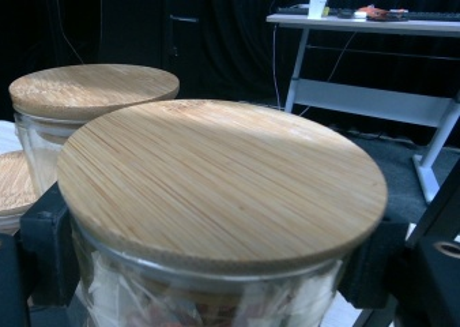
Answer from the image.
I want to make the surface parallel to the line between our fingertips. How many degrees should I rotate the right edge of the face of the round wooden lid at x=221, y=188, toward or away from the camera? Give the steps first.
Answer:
Normal (right, down, forward): (0.14, -0.84, -0.53)
Line between the fingertips: (0.98, 0.01, 0.20)
Result: Turn it 1 degree toward the camera.
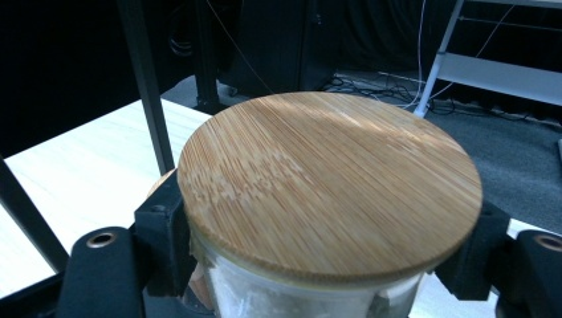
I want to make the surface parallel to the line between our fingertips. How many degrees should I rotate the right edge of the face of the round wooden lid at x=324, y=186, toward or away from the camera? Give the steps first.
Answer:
Normal (right, down, forward): (0.01, -0.77, -0.63)
Line between the fingertips: (1.00, 0.01, 0.01)
Result: 0 degrees.
